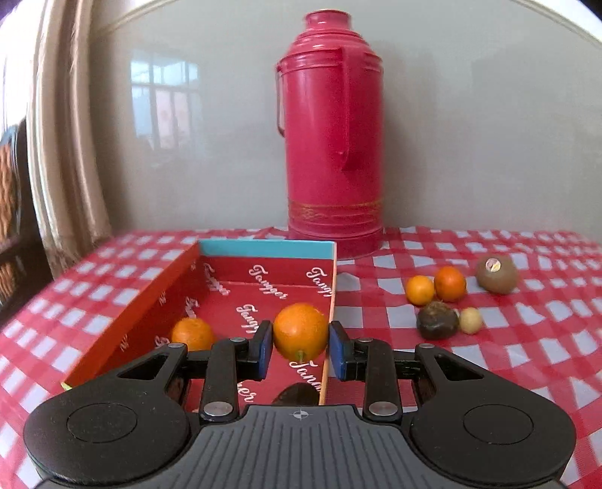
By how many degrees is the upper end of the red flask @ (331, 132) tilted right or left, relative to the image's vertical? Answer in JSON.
{"direction": "left", "degrees": 2}

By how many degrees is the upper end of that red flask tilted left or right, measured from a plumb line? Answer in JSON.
{"direction": "none", "degrees": 0}

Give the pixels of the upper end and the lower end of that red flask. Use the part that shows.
(324, 10) and (334, 258)

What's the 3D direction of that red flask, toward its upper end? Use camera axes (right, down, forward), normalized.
[-0.05, -0.90, -0.43]

